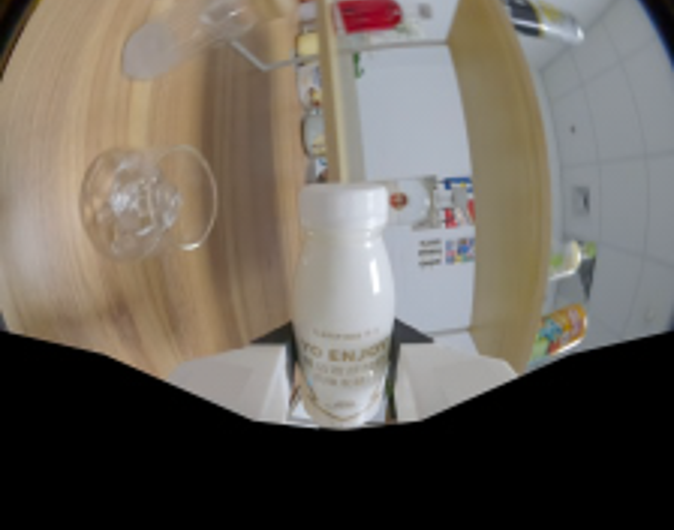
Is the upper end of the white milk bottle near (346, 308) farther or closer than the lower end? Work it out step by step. Ends: upper (347, 185); lower (344, 426)
Axis, lower to upper (right, down, forward): x=0.00, y=-0.96, z=-0.28
Result: Closer
